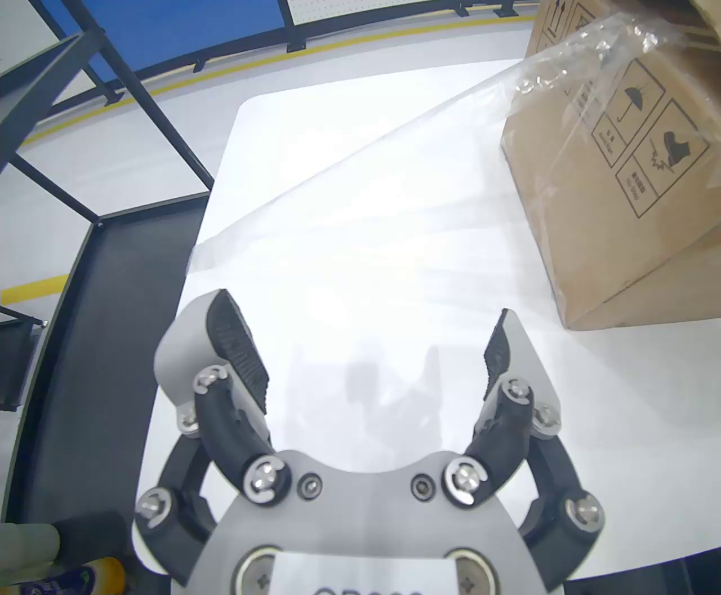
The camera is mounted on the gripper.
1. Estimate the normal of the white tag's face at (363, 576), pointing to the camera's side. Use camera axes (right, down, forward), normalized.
x=-0.03, y=-0.83, z=-0.56
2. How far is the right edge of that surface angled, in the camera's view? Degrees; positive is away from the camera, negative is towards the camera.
-1
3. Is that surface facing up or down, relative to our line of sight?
up
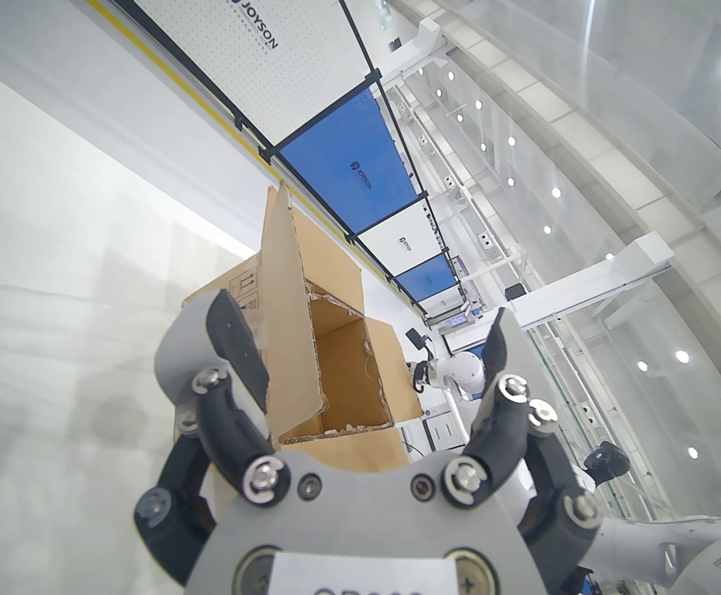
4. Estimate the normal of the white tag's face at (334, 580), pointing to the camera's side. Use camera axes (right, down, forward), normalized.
x=-0.05, y=-0.76, z=-0.64
